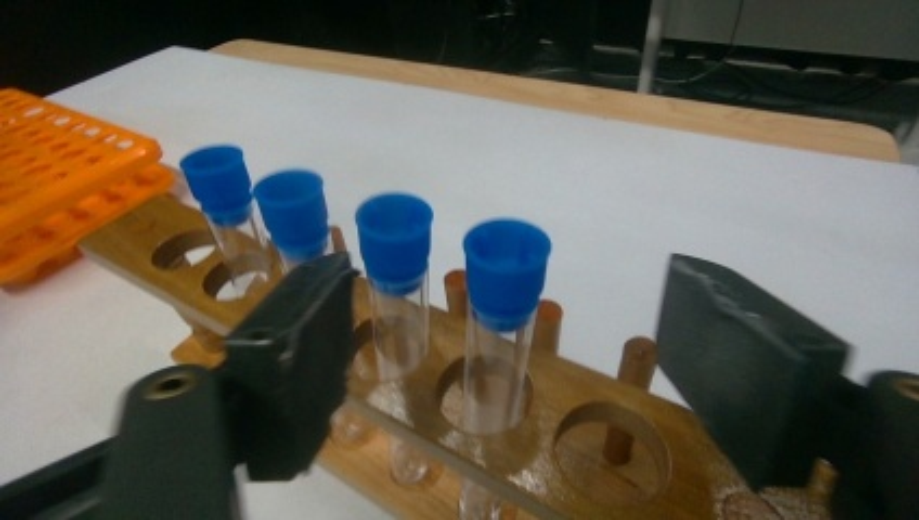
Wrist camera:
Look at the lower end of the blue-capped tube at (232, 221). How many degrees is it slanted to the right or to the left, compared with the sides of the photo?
24° to the right
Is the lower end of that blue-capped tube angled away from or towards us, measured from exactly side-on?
Away from us
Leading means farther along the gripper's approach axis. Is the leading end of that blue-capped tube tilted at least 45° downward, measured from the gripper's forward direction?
Yes
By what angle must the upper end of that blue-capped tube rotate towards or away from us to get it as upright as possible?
0°
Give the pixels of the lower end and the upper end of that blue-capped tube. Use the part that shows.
(262, 289) and (200, 148)
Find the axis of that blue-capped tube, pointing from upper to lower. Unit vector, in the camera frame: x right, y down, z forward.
[0.04, 0.75, 0.66]
